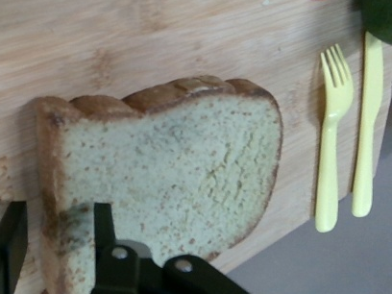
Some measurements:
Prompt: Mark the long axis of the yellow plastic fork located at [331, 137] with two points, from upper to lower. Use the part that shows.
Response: [340, 44] and [322, 232]

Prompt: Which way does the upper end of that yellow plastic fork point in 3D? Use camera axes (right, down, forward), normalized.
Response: (-0.08, -0.77, -0.63)

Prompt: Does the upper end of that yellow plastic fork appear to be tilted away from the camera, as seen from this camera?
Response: No

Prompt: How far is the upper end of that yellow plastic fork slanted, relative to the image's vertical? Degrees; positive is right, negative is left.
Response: 5

